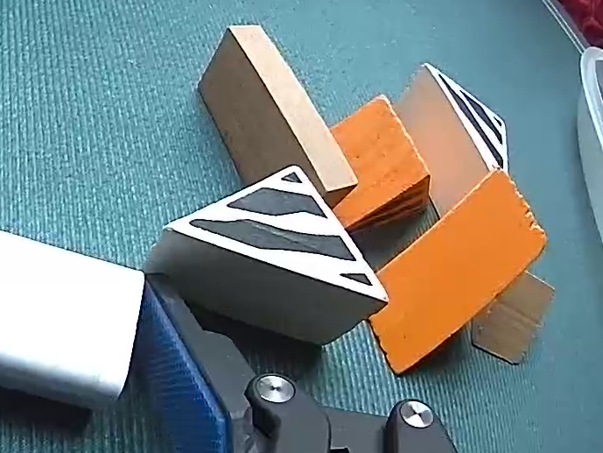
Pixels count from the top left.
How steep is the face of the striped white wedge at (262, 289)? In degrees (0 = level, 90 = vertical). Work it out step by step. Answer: Normal (right, down, forward): [0.01, 0.78, -0.62]
Up: [0.49, -0.47, -0.74]
Result: 84 deg.
